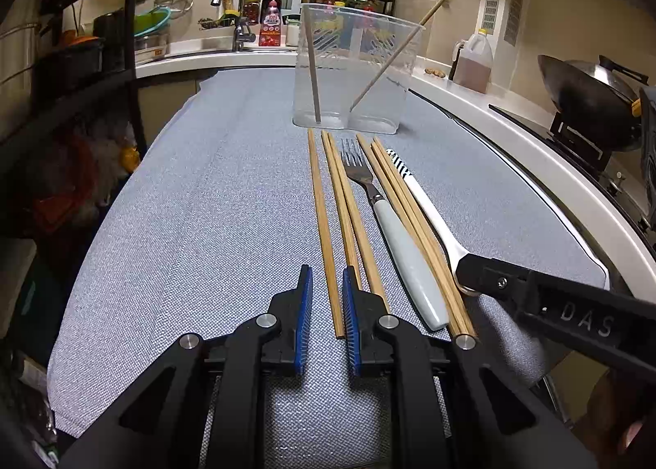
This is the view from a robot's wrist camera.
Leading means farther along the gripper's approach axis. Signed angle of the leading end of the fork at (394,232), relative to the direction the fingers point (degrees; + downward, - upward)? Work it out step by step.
Ends: upper (341,140); lower (442,326)
Axis, lower to upper (right, down, forward): (-0.18, -0.67, 0.72)
Fingers: (-0.01, -0.36, 0.93)
Result: -22
